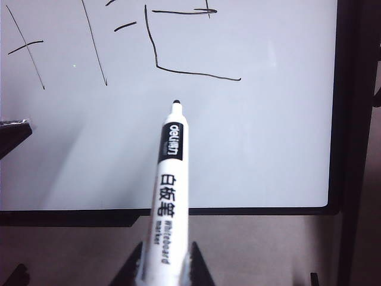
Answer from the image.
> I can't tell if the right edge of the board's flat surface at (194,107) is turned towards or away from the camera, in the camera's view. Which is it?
towards
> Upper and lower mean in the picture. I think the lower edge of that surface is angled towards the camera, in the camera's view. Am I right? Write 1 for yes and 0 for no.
0
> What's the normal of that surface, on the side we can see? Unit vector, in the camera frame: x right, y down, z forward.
(-0.18, 0.55, -0.82)
